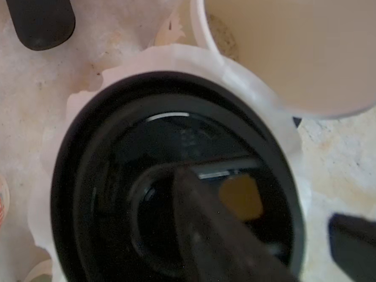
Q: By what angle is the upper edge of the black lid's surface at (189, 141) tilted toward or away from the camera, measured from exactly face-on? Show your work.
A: Normal (right, down, forward): x=0.36, y=0.04, z=-0.93
Result: toward by 2°
